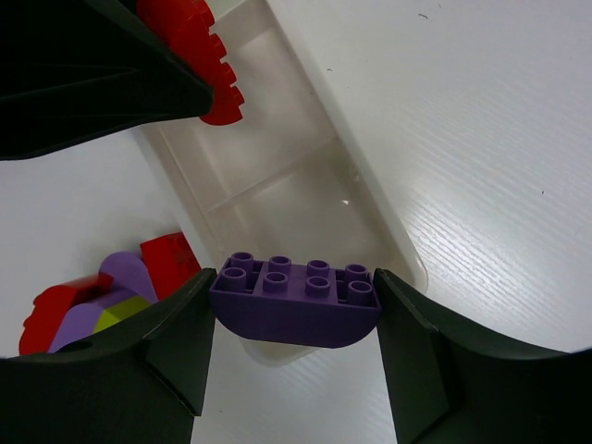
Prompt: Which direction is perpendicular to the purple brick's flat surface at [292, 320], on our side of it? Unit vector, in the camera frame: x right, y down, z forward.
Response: [-0.07, 0.34, -0.94]

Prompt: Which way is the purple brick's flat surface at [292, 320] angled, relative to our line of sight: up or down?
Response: down

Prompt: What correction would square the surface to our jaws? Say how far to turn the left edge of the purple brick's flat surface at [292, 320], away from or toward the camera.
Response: turn it 4 degrees toward the camera

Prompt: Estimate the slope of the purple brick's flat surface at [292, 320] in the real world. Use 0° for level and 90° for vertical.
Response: 17 degrees

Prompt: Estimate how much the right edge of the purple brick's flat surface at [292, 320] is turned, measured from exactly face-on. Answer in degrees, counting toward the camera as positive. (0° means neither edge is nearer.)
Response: 5

